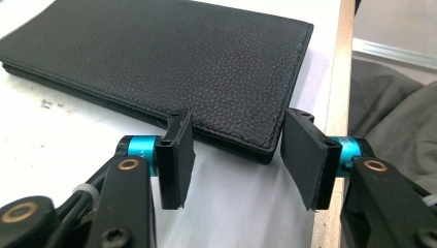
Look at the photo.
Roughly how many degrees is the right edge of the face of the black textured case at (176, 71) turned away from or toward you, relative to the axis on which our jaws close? Toward me by 2°.
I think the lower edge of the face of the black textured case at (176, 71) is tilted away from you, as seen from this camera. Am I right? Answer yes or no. No.
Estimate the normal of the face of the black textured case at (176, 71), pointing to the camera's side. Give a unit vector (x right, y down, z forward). (-0.03, -0.48, -0.87)
